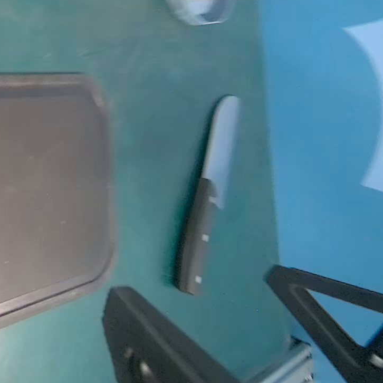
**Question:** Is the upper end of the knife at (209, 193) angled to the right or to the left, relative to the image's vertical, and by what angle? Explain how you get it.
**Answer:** Ends: upper (234, 96); lower (183, 291)
Result: 15 deg to the right

